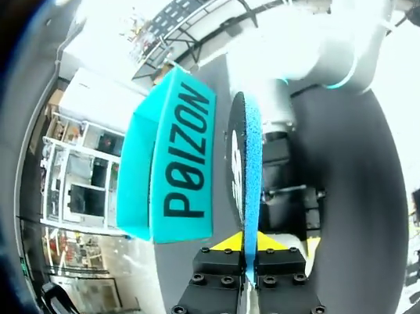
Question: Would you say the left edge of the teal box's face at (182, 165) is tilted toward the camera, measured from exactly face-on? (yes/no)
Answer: yes

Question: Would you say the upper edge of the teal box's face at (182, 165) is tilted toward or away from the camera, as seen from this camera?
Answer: away from the camera

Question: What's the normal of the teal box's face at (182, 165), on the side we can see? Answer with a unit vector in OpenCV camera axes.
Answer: (0.71, -0.19, -0.67)

